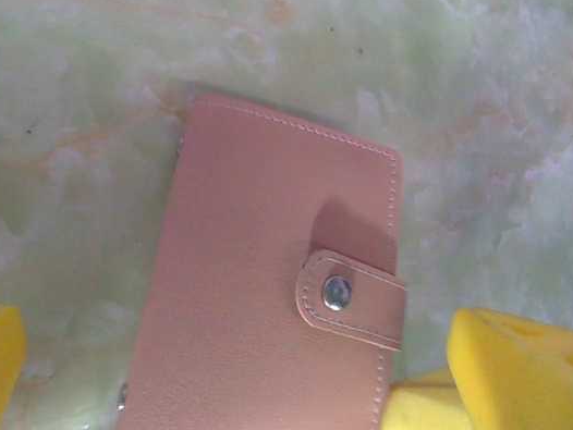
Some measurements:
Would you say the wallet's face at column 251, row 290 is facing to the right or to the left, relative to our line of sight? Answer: right
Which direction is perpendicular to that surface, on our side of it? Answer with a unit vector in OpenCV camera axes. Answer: x=0.36, y=-0.11, z=-0.93
